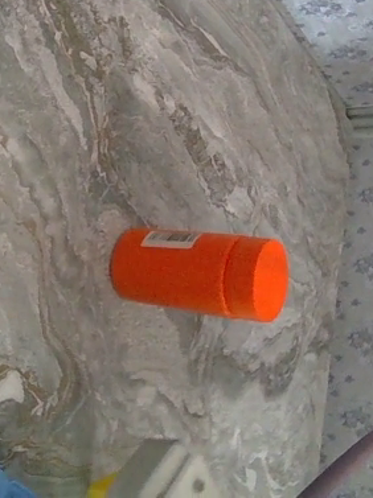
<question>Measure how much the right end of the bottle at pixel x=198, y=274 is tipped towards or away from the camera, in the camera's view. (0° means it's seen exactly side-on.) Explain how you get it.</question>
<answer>Ends: right x=289, y=285; left x=109, y=263
Axis, left to right (right, down, forward): [0.86, 0.08, -0.51]
Result: 30° towards</answer>
